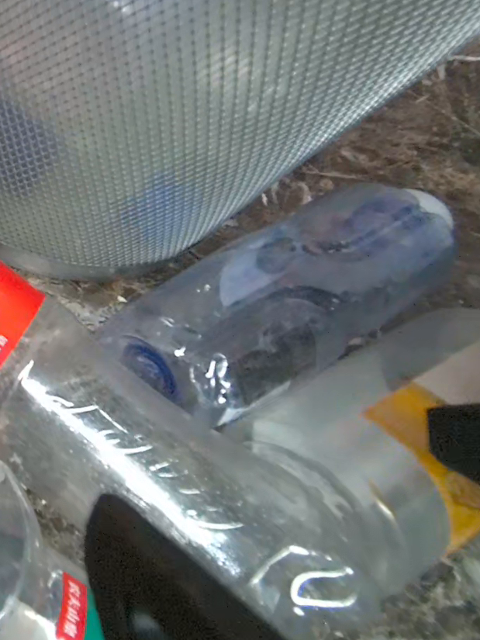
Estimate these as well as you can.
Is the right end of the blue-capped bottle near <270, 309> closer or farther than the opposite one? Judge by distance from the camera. farther
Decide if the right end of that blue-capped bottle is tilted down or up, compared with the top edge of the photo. up
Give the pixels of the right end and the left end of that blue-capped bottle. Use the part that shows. <445, 205> and <134, 390>
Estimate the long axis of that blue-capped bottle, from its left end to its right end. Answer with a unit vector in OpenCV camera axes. [0.57, -0.42, 0.71]
